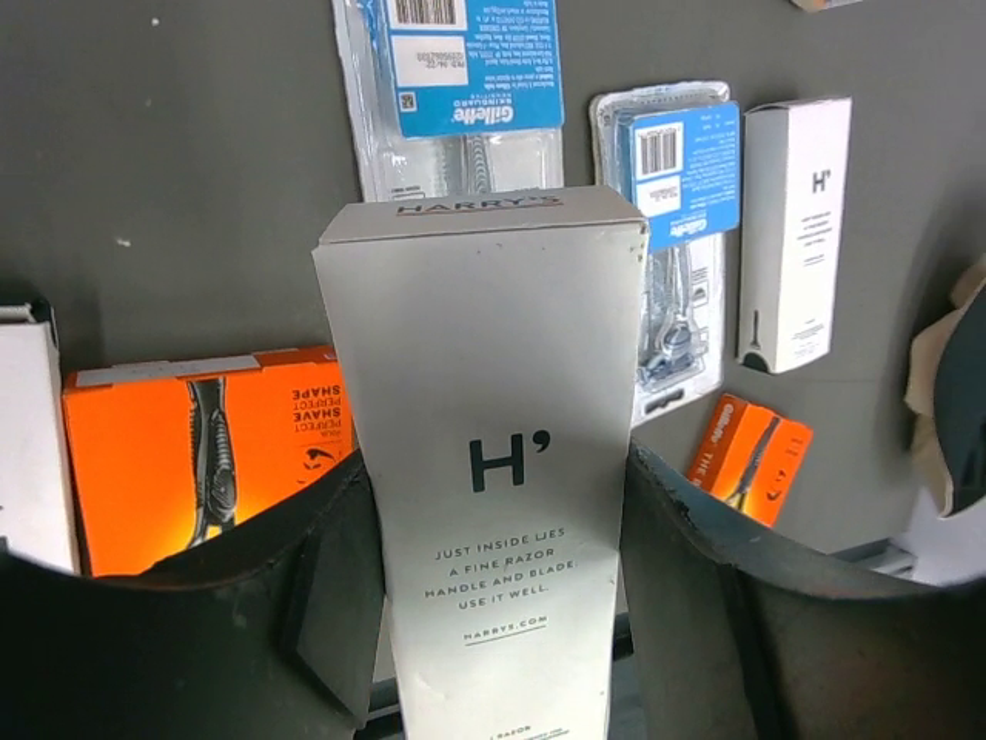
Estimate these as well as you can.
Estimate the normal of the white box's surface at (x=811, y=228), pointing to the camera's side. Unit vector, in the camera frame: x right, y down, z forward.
x=0.45, y=0.27, z=-0.85

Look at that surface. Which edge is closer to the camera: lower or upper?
Upper.

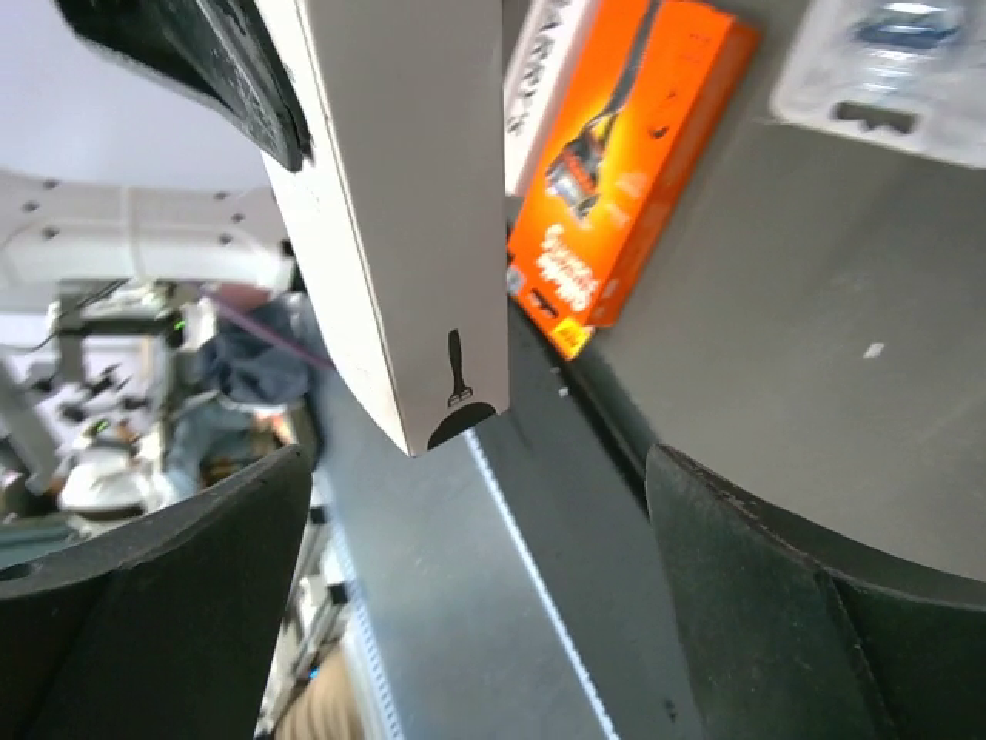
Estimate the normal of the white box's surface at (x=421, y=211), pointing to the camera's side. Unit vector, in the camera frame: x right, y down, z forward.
x=0.46, y=0.66, z=-0.59

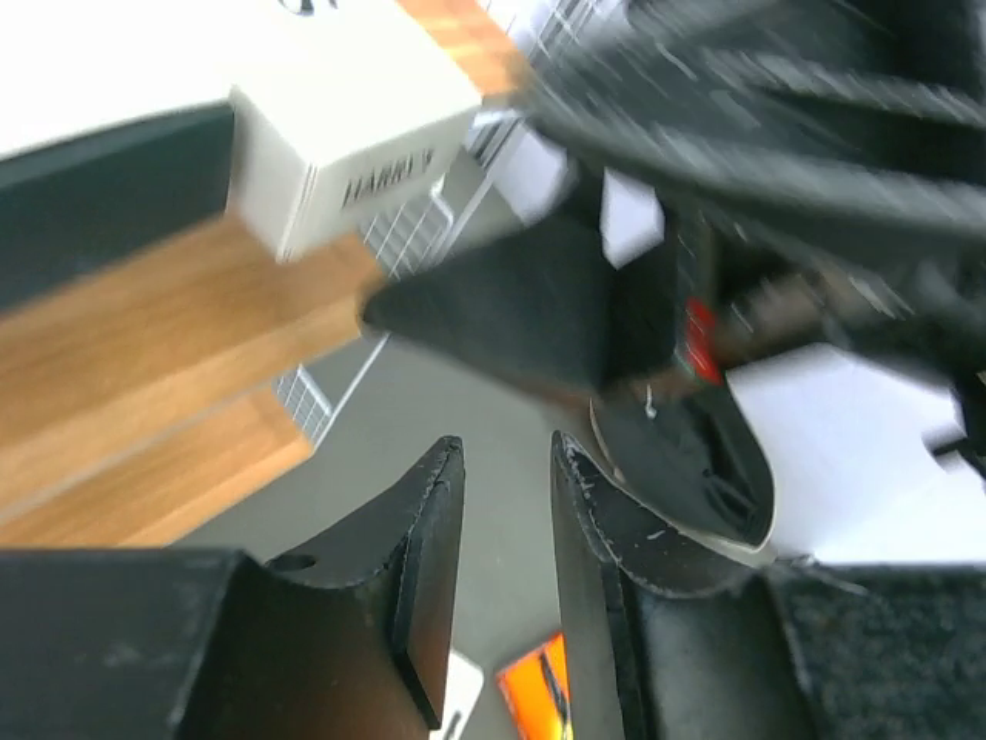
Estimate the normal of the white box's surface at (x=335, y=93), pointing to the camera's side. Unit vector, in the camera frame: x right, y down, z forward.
x=0.47, y=-0.50, z=-0.73

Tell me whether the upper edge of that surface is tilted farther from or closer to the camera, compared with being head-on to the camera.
Farther.

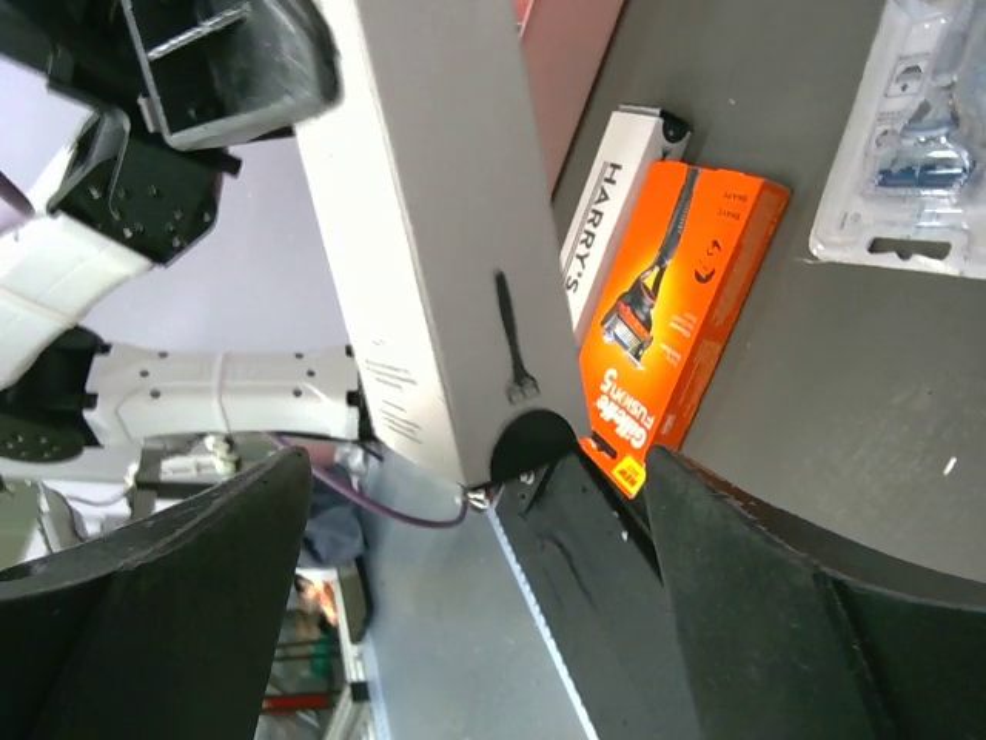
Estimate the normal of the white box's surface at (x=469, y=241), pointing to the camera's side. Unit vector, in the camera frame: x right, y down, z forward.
x=0.42, y=0.13, z=-0.90

